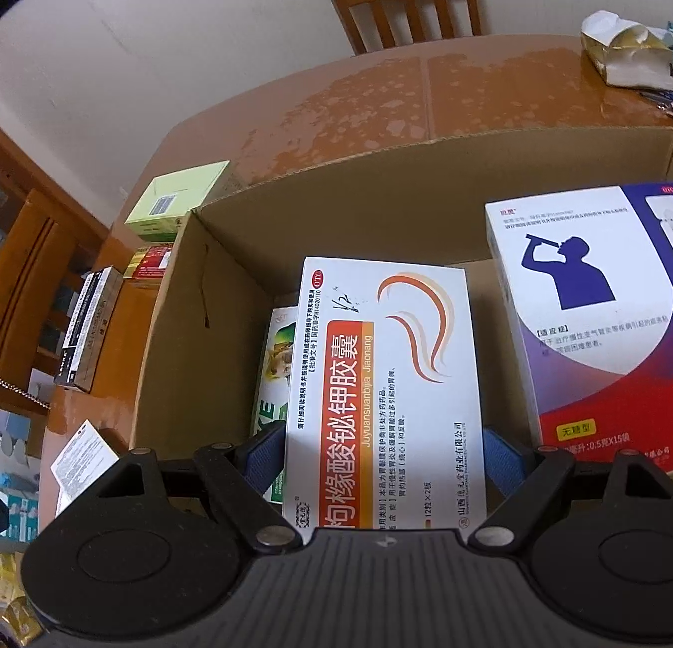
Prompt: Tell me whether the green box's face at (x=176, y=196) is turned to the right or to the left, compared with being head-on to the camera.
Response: Left.

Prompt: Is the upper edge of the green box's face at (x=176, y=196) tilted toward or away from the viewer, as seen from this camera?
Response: Away.

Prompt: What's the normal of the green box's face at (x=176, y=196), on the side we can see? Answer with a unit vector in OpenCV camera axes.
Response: [-0.37, -0.41, -0.83]

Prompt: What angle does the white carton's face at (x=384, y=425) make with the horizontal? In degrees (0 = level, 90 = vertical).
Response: 19°.

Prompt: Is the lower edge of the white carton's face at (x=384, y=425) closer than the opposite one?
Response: Yes.

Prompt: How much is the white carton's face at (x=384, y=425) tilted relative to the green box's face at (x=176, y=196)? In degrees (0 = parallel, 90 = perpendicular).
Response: 19°.

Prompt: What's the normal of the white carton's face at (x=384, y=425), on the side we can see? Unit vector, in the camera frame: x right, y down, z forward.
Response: [-0.05, -0.45, -0.89]

